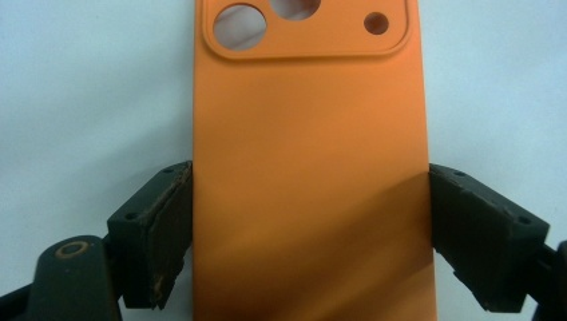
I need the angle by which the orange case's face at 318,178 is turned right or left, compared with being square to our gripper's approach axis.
0 degrees
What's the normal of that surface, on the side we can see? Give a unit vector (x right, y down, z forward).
x=0.01, y=-0.04, z=-1.00
